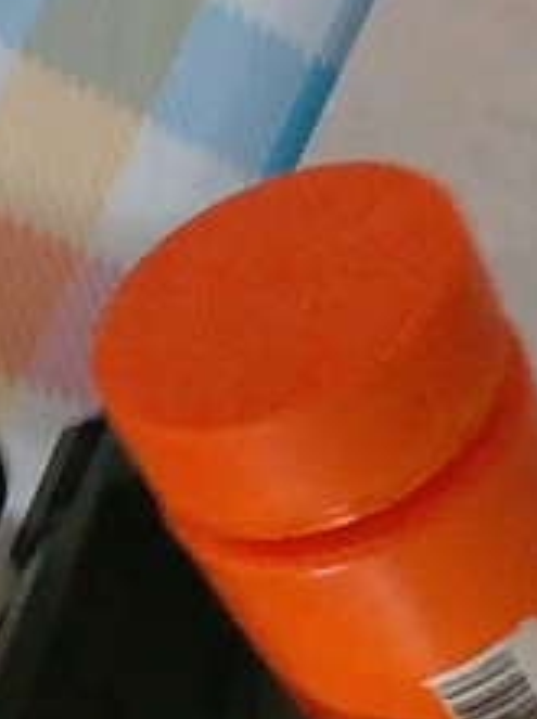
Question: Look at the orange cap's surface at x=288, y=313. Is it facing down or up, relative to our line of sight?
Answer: Up.

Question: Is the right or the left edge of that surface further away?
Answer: Left.

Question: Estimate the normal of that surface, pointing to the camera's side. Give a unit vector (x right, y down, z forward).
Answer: (-0.36, -0.69, -0.62)

